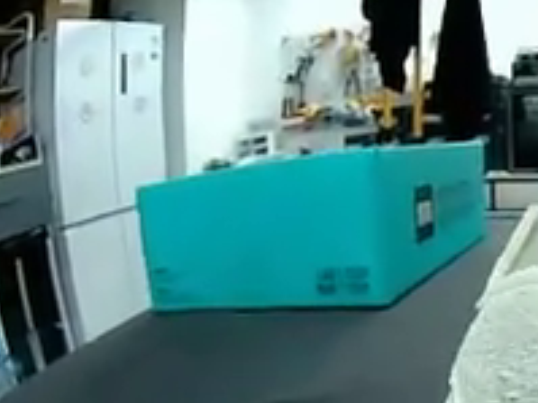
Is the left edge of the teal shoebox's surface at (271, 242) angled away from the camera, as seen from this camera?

Yes.

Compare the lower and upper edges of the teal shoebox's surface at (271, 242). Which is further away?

Lower.

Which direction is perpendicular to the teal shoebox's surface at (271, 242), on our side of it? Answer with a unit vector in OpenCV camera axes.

[-0.56, 0.14, -0.81]

